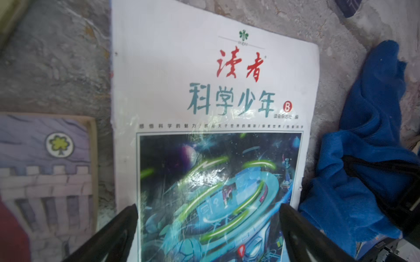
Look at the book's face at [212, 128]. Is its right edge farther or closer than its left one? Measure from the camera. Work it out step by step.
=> Normal (right, down, forward): x=0.41, y=0.16, z=-0.90
Result: Farther
